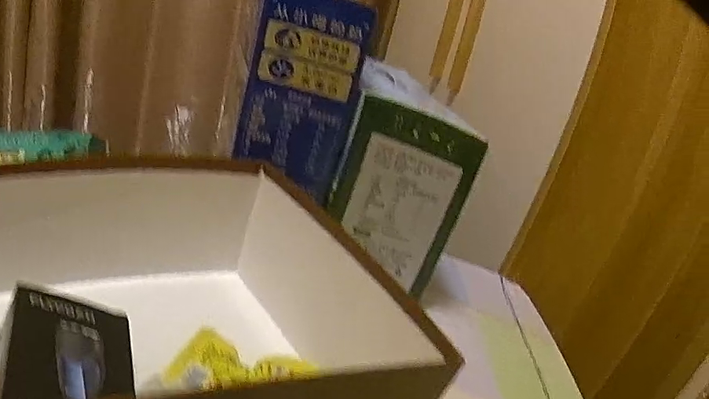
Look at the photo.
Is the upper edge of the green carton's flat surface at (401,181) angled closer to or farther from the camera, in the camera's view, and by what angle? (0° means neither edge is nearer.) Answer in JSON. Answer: {"direction": "closer", "degrees": 23}
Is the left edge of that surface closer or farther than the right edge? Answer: closer
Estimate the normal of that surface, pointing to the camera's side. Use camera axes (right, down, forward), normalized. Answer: x=0.16, y=0.41, z=-0.90
